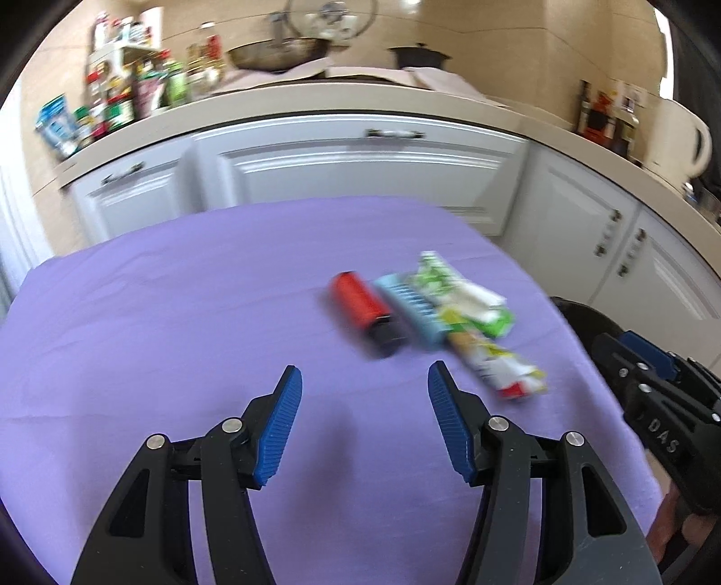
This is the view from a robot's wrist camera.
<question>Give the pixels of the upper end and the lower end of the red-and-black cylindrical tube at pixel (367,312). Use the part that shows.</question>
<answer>(337,275) and (397,350)</answer>
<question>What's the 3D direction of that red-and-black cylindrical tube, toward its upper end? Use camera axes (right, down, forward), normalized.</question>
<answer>(-0.52, -0.63, 0.57)</answer>
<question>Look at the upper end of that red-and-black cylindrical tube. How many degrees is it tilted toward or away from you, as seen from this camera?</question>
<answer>Away from me by 32 deg</answer>
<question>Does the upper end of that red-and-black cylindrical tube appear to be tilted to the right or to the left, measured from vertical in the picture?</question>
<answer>To the left</answer>
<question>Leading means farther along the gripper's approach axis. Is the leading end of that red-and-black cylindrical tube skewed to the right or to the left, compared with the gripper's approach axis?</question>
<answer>To the left</answer>
